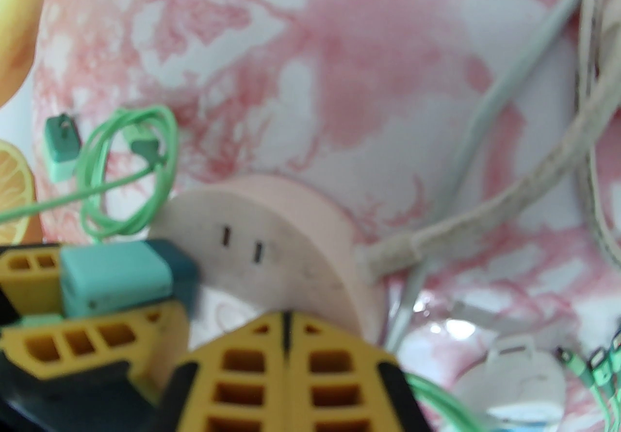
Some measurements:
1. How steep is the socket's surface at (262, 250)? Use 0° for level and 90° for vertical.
9 deg.
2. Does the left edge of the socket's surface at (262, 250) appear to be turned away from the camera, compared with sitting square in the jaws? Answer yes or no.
Yes.
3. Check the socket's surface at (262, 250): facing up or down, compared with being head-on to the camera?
Down.
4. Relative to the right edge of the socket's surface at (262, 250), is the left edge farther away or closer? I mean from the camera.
Farther away.
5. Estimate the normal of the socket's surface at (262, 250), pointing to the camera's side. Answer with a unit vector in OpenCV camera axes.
[-0.38, 0.19, -0.90]
